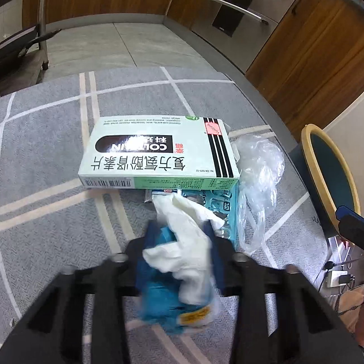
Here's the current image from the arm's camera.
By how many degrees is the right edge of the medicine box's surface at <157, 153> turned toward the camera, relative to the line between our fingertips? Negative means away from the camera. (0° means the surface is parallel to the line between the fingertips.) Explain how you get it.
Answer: Normal (right, down, forward): x=0.15, y=-0.48, z=-0.86
Line between the fingertips: x=1.00, y=0.01, z=0.02
Result: -8
